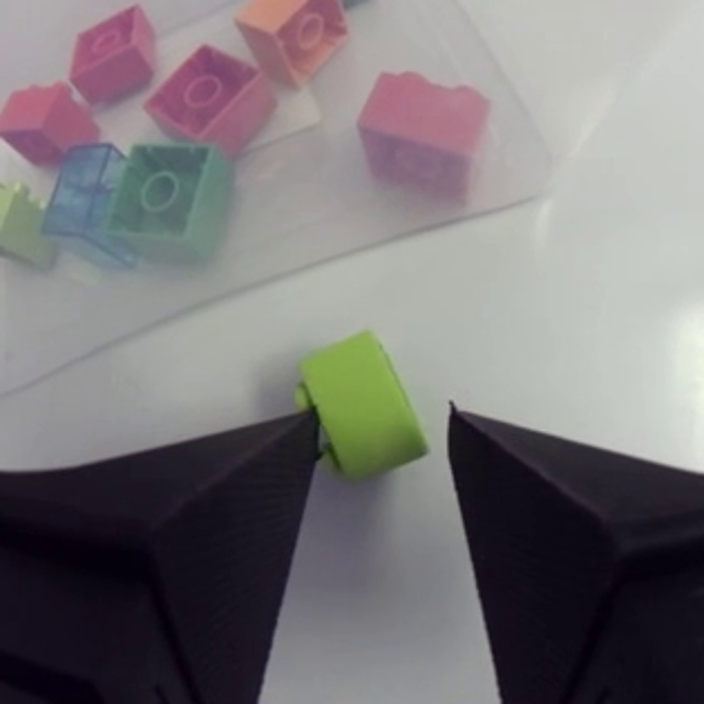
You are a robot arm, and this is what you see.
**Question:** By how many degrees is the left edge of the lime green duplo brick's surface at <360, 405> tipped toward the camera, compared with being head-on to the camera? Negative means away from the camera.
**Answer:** -6

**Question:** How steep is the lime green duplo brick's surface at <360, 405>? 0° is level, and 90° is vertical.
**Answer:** 5 degrees

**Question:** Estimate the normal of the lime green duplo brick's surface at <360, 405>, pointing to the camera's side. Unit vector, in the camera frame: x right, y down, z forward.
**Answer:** (-0.13, -0.07, -0.99)

